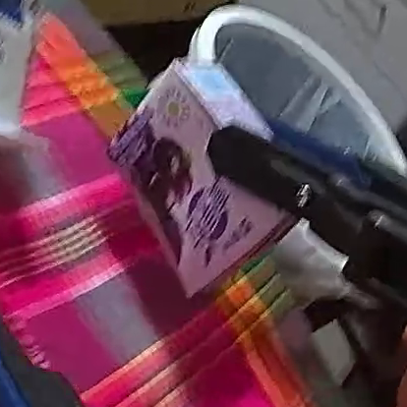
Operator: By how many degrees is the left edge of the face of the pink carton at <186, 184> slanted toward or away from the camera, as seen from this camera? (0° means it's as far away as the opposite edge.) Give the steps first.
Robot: Normal (right, down, forward): [-0.53, 0.04, -0.84]
Result: away by 34 deg
